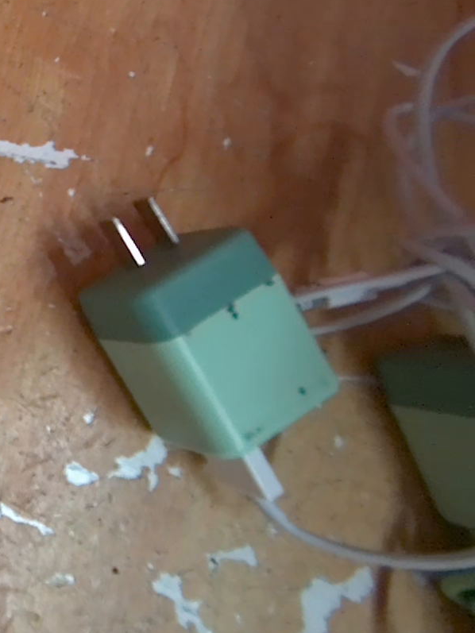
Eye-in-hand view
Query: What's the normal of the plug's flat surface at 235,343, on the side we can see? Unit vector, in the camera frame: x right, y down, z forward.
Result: [0.72, -0.02, -0.69]
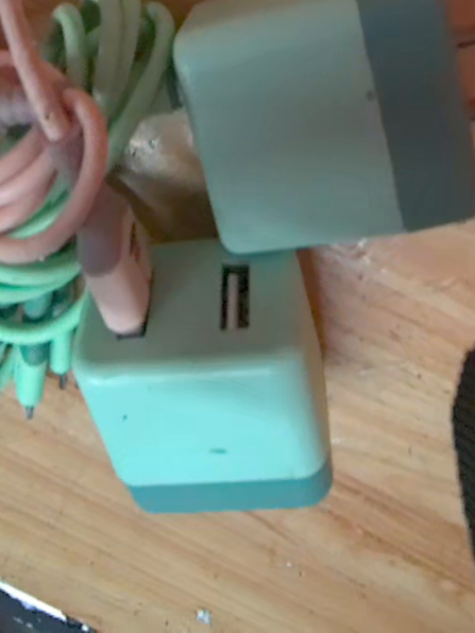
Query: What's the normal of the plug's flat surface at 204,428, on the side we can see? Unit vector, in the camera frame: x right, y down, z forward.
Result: [-0.04, 0.77, -0.64]
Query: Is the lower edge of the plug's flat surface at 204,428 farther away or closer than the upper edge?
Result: farther away
